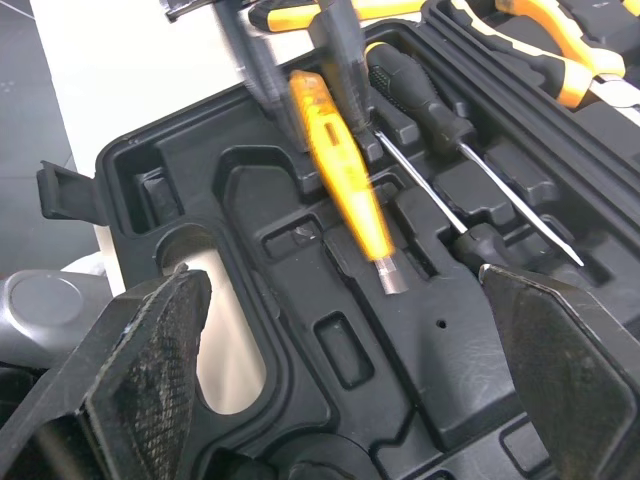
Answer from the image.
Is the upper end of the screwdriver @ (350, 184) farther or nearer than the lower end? farther
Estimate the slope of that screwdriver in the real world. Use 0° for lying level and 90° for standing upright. 8°
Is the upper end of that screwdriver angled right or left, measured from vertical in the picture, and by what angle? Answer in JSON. {"direction": "left", "degrees": 24}
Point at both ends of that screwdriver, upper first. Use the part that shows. (299, 69) and (398, 293)
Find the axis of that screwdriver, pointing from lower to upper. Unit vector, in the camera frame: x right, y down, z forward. (-0.33, -0.86, 0.39)
